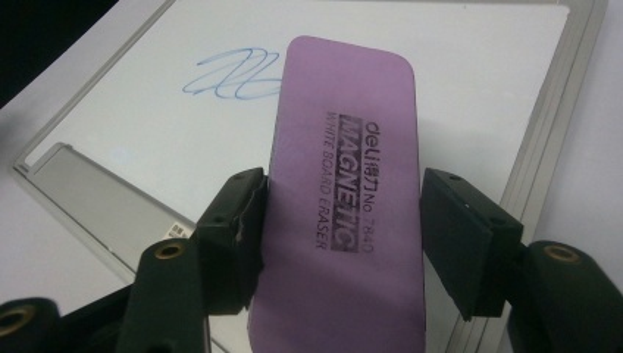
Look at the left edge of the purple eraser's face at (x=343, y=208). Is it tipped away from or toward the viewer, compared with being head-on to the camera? toward
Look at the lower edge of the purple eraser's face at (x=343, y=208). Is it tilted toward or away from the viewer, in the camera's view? toward
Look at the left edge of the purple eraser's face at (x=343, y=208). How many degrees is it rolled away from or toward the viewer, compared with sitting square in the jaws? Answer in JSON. {"direction": "toward", "degrees": 4}
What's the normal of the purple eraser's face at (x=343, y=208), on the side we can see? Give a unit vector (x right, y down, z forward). [0.07, -0.34, -0.94]
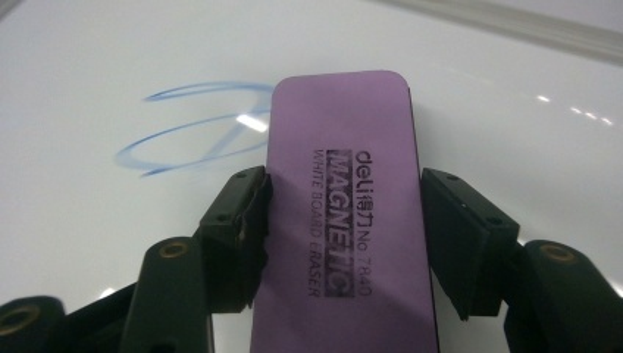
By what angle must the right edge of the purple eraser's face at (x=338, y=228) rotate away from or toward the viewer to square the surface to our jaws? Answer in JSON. {"turn": "away", "degrees": 7}
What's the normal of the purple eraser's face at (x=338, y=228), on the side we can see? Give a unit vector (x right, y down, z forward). [-0.11, -0.32, -0.94]
